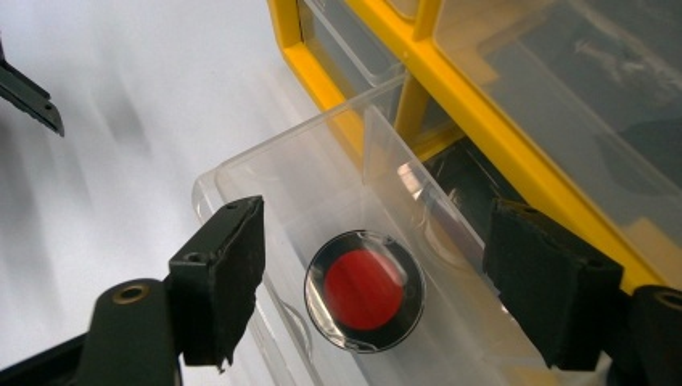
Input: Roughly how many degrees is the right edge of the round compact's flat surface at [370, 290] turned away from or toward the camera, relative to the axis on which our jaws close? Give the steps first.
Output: Normal (right, down, forward): [-0.07, -0.39, -0.92]
Line between the fingertips: [1.00, 0.01, 0.01]
Result: 5° toward the camera
